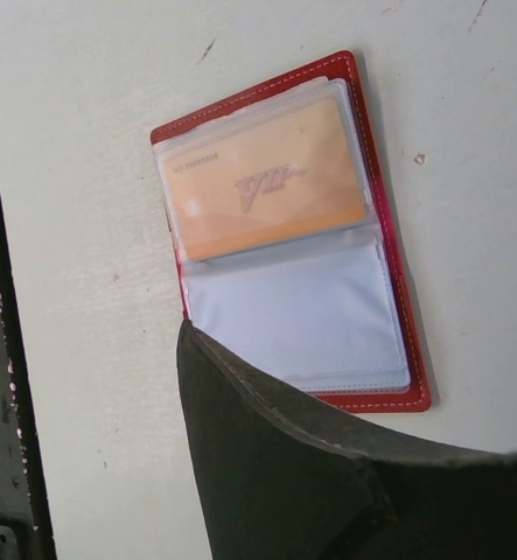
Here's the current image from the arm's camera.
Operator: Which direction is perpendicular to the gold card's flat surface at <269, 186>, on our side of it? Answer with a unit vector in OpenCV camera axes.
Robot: [-0.32, 0.12, -0.94]
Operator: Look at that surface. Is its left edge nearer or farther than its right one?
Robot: Farther
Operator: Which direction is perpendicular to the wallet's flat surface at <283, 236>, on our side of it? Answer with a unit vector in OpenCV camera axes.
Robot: [-0.32, 0.12, -0.94]
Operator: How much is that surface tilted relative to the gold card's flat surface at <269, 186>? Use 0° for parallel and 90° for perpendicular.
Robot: 0 deg
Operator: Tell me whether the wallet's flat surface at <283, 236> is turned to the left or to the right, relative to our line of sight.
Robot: To the left
